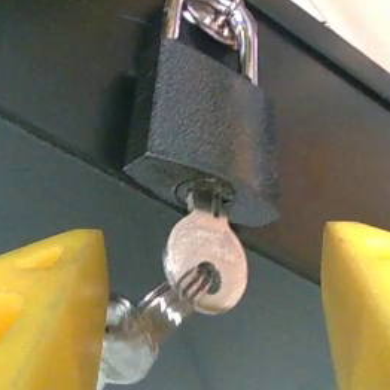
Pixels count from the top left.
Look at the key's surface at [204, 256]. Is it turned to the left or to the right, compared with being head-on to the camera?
To the right.
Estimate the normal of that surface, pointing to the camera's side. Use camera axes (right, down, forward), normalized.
[0.25, -0.20, -0.95]
